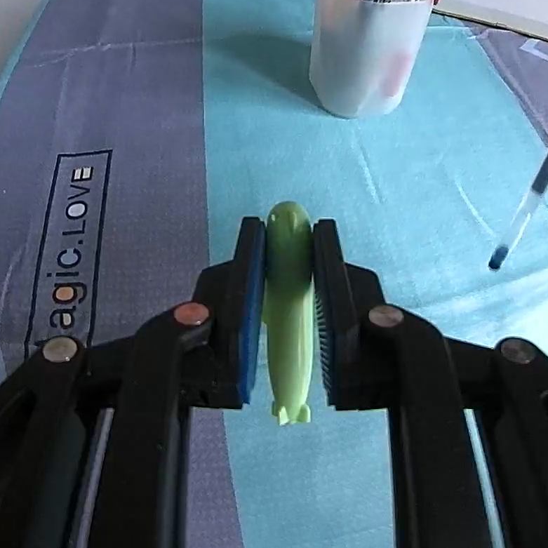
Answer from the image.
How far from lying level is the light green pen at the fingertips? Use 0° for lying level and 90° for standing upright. 38 degrees
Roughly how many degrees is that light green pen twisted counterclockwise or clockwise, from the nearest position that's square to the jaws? 1 degree counterclockwise
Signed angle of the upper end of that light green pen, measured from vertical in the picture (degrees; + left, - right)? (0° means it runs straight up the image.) 1
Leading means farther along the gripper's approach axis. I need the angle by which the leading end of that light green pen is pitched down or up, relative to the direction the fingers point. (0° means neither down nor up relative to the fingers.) 70 degrees up
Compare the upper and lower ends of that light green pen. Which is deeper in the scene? lower
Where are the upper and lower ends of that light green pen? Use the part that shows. <288, 201> and <292, 424>
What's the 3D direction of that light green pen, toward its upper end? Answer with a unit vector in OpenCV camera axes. [-0.02, -0.97, -0.26]
